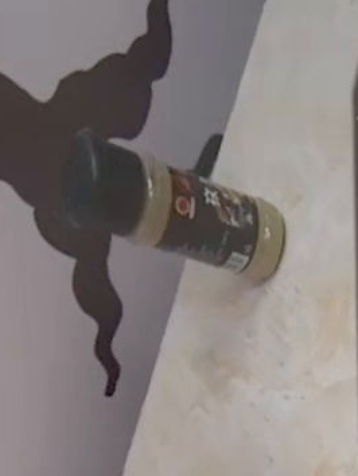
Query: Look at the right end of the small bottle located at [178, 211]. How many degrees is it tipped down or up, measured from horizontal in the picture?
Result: 20 degrees down
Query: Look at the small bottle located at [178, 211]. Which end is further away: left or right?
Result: right
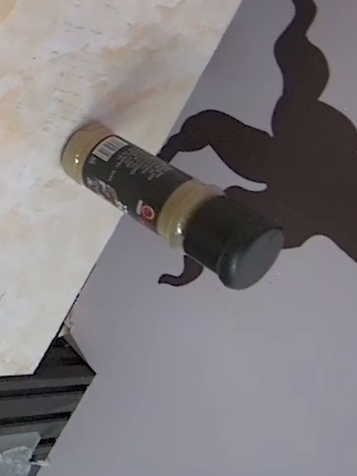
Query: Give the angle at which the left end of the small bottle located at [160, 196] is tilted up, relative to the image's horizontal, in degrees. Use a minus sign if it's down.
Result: 33
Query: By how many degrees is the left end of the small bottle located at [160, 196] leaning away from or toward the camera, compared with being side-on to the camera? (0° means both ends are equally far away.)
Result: 24 degrees away
